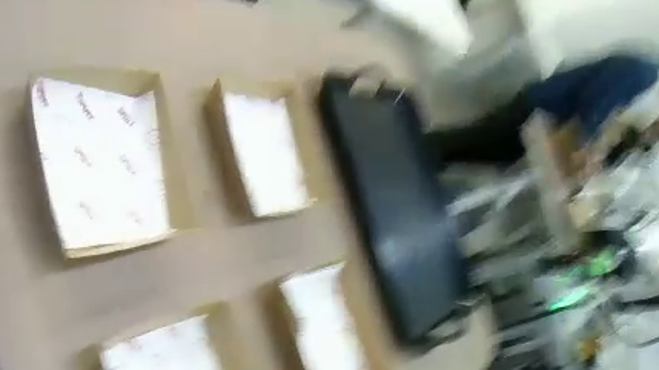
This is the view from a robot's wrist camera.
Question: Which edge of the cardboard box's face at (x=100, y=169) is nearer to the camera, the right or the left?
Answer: the left edge

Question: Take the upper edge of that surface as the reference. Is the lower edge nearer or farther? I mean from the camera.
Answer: nearer

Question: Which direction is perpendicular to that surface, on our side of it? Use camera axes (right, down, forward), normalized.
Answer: x=0.78, y=-0.33, z=-0.53

